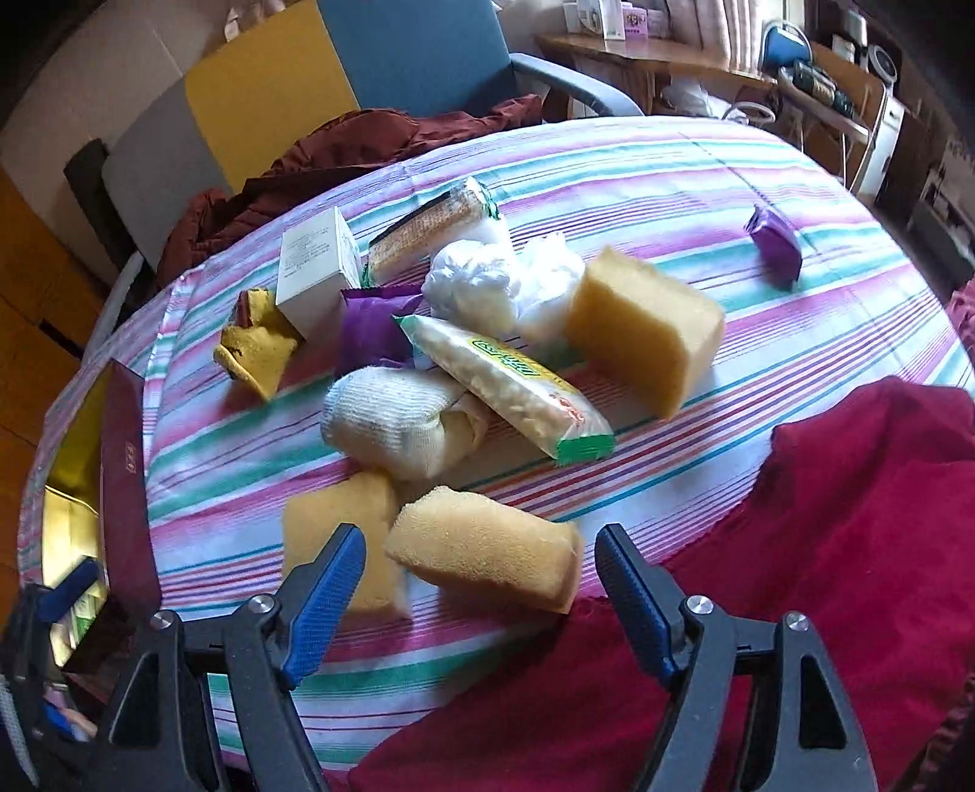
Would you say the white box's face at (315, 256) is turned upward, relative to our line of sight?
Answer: yep
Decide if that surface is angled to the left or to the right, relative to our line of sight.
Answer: left
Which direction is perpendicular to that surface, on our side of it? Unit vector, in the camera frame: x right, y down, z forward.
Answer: x=-0.15, y=-0.46, z=-0.87
